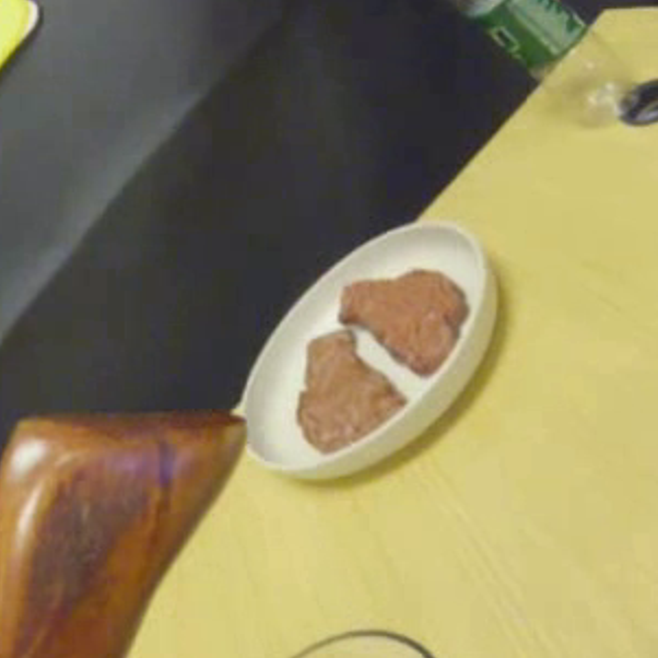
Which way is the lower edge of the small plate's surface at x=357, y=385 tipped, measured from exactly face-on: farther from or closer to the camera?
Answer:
closer
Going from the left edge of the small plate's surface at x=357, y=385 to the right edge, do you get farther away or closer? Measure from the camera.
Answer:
closer
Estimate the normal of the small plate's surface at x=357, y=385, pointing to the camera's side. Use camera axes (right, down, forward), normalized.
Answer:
(-0.65, -0.58, -0.49)
